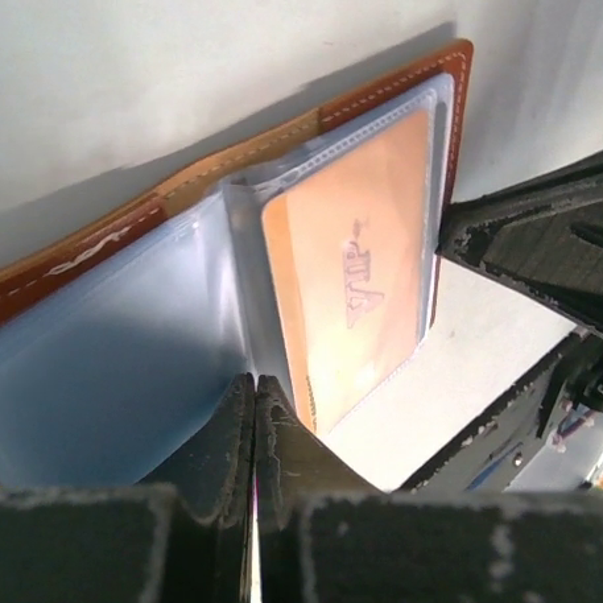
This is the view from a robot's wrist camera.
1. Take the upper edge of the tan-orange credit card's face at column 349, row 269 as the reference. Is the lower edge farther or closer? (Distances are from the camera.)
farther
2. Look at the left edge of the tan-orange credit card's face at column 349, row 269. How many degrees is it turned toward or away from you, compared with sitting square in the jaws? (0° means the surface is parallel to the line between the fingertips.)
43° toward
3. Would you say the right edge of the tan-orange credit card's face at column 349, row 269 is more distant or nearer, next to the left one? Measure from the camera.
more distant
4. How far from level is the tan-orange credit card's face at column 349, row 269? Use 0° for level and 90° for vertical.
2°
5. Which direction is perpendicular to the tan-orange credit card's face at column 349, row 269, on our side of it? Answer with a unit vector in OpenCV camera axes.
[0.73, 0.40, -0.56]
